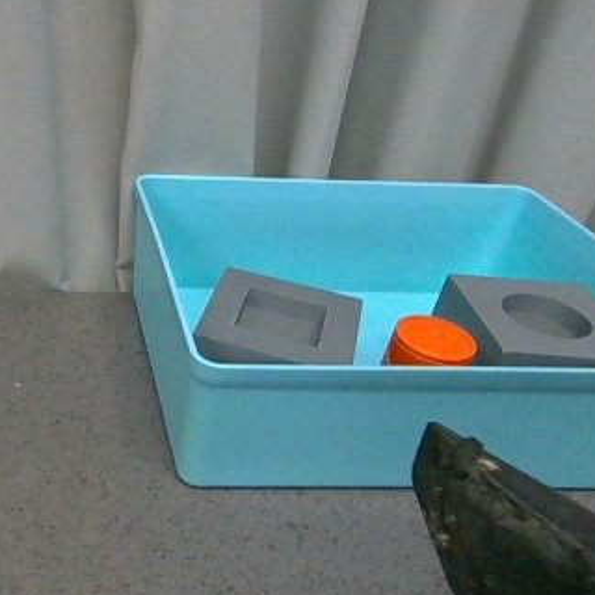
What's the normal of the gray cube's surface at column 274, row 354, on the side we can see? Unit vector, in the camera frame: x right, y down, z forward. [0.25, -0.84, -0.47]
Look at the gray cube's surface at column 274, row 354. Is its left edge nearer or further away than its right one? nearer
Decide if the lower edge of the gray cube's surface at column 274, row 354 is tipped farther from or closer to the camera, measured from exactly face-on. closer
